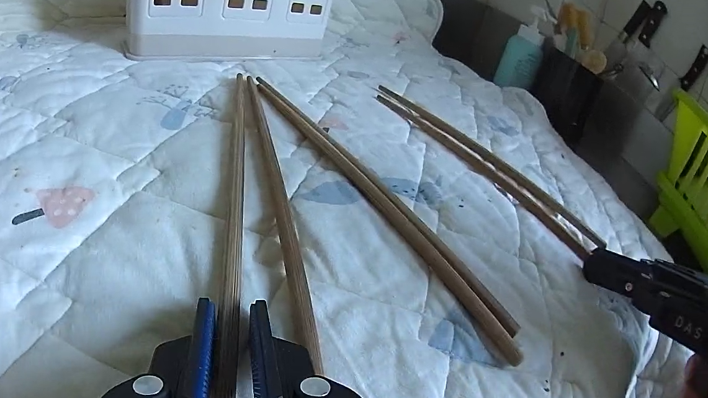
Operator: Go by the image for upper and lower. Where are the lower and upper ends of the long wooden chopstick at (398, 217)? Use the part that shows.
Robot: (520, 362) and (259, 84)
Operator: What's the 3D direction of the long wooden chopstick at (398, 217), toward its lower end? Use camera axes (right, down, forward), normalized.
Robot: x=0.60, y=0.63, z=-0.50
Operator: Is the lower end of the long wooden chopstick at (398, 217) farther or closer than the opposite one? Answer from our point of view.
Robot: Closer
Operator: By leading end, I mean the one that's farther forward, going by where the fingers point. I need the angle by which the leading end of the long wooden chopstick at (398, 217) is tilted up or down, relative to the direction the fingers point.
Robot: 30° up
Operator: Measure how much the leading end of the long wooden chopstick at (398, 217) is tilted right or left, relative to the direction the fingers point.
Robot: 28° left
